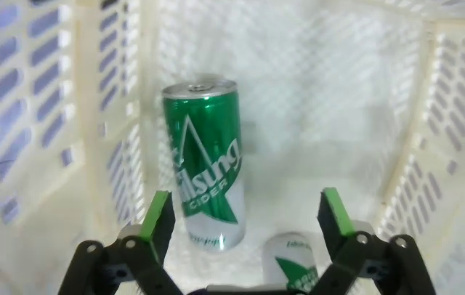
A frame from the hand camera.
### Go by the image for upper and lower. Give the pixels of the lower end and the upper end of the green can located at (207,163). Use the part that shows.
(222,250) and (194,75)

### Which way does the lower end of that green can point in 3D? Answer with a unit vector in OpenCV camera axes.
(0.10, 0.90, 0.42)

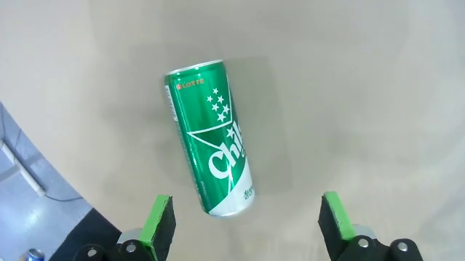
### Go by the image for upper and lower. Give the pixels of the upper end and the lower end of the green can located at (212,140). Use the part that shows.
(192,65) and (233,214)

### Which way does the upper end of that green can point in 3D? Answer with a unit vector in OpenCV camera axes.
(-0.24, -0.94, -0.25)

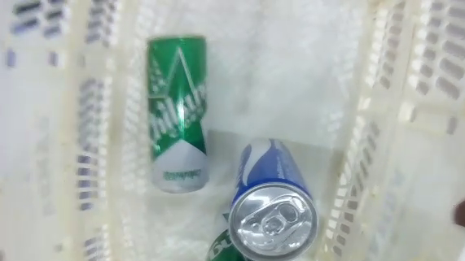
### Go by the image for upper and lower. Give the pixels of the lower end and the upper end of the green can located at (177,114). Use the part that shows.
(177,192) and (181,35)

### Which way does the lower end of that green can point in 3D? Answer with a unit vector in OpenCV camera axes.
(-0.06, 0.99, 0.15)

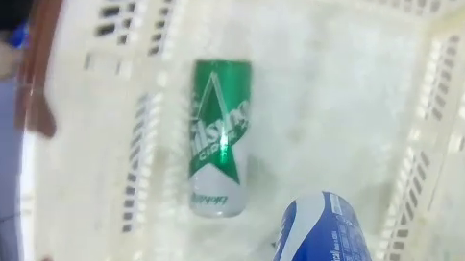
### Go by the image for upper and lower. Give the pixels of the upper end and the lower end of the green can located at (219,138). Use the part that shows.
(224,60) and (218,216)

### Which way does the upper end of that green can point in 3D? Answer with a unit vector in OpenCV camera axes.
(0.04, -1.00, -0.02)

